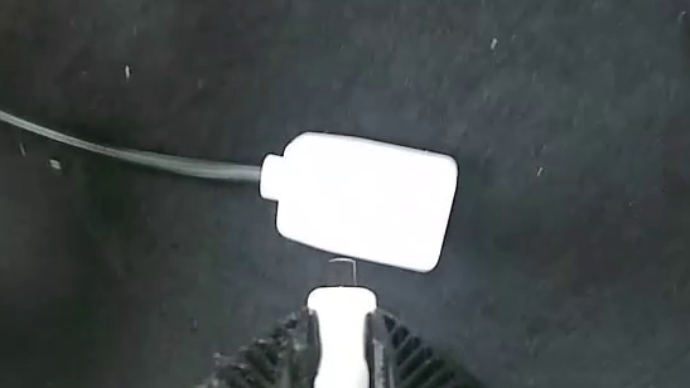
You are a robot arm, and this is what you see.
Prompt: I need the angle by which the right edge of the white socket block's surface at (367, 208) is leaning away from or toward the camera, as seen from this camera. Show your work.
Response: Normal (right, down, forward): x=-0.16, y=0.26, z=-0.95
Result: 7° toward

